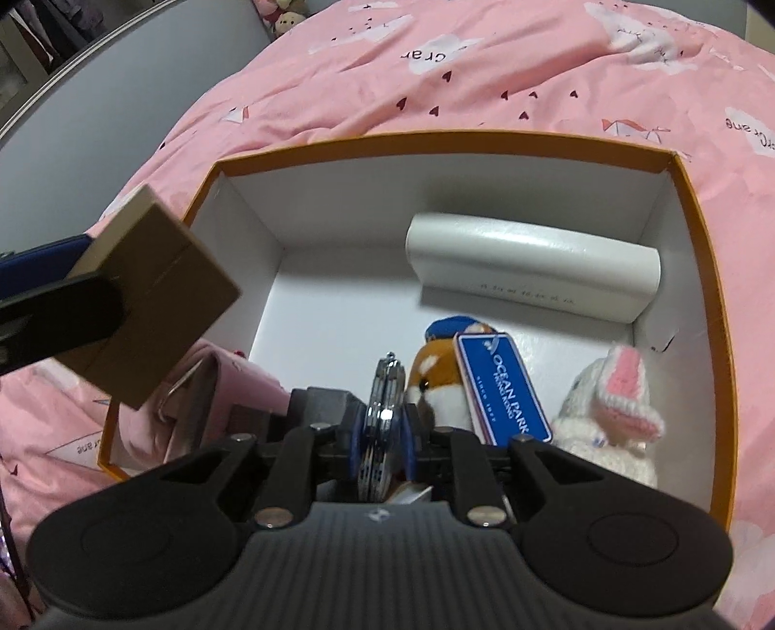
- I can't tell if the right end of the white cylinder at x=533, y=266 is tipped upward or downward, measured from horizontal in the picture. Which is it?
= down
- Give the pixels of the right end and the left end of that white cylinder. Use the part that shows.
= x=657, y=292 and x=405, y=247
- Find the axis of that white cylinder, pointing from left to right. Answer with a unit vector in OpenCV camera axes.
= (0.92, 0.18, -0.36)
